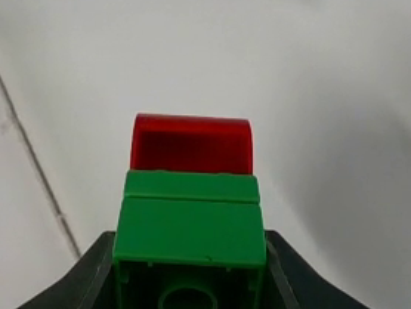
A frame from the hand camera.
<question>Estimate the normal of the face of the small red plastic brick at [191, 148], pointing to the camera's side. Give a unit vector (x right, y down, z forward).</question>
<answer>(0.00, -0.23, -0.97)</answer>
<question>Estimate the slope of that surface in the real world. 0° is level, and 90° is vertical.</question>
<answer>44°</answer>
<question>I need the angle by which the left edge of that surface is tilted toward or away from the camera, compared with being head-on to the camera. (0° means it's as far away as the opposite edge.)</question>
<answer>away by 1°</answer>
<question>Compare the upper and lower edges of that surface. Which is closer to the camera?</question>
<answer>lower</answer>
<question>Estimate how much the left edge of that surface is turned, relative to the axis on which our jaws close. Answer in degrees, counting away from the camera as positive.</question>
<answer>1</answer>
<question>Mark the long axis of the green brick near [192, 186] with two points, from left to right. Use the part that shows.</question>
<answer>[125, 183] and [260, 189]</answer>
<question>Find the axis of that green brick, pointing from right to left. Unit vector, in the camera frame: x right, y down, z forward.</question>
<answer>(-1.00, -0.05, 0.01)</answer>
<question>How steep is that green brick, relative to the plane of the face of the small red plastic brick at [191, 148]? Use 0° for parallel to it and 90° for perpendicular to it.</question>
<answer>0°</answer>
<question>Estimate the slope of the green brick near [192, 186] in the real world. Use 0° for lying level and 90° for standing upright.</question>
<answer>42°</answer>
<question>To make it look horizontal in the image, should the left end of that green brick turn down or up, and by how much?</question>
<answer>turn it down by 3°</answer>
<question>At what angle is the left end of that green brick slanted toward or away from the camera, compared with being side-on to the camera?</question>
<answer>away by 2°</answer>
